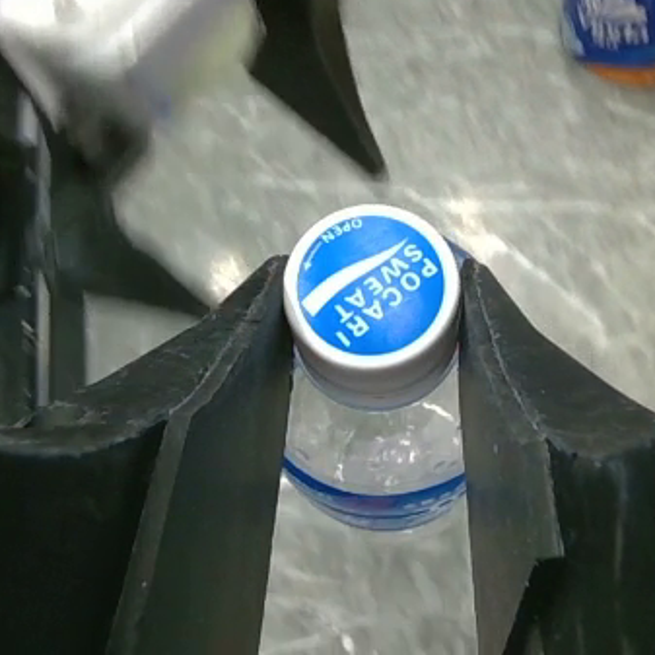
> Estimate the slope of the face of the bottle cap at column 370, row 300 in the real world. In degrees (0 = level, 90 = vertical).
4 deg
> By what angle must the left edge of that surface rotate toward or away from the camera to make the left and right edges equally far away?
Turn it toward the camera by 4 deg
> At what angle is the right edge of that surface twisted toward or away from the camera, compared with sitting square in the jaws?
Toward by 1 deg
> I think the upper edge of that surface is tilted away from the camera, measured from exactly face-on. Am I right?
Yes
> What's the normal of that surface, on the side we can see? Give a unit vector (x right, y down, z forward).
[-0.12, -0.33, -0.94]
